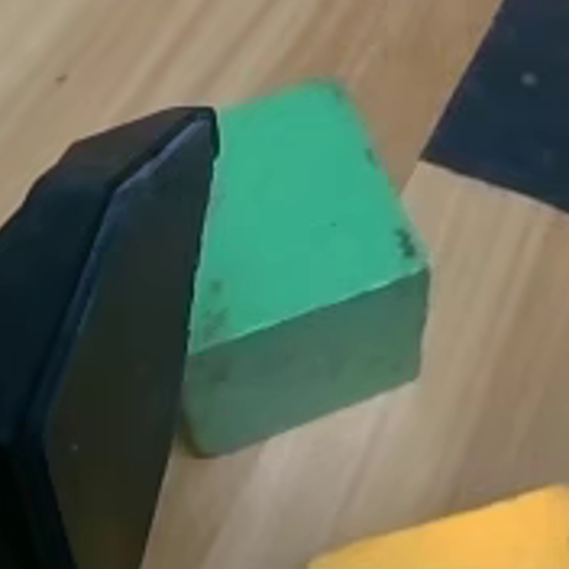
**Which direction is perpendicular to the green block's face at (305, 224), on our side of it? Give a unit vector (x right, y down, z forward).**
[-0.06, -0.48, -0.87]

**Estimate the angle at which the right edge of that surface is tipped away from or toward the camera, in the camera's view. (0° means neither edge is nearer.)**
Toward the camera by 3°.

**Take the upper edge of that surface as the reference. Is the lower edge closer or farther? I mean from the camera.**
Closer.

